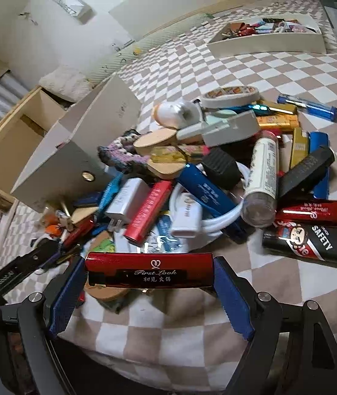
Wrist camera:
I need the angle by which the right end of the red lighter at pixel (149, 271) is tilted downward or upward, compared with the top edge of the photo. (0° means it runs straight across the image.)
Upward by 1 deg.
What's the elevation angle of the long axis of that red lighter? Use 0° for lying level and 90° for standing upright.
32 deg.
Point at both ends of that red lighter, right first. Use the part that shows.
(213, 268) and (85, 270)
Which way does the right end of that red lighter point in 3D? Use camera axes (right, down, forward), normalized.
(1.00, -0.03, 0.06)
